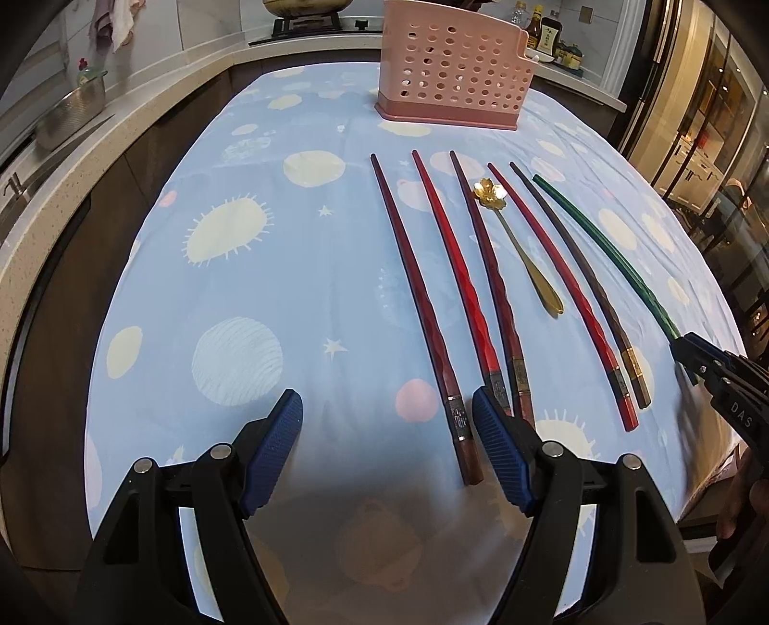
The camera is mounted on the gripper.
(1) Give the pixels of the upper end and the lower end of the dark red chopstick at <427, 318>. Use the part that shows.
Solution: <371, 154> and <474, 484>
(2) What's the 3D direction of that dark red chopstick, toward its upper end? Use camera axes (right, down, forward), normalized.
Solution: (-0.20, -0.85, 0.49)
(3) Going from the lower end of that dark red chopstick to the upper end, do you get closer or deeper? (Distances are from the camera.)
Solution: Deeper
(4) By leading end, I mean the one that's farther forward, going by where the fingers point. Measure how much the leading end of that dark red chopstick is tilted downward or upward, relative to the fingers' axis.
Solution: Up by 44 degrees
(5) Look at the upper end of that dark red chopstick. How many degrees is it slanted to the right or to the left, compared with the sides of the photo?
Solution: Left by 17 degrees
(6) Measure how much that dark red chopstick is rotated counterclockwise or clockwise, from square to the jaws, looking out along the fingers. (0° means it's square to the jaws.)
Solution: CCW by 16 degrees
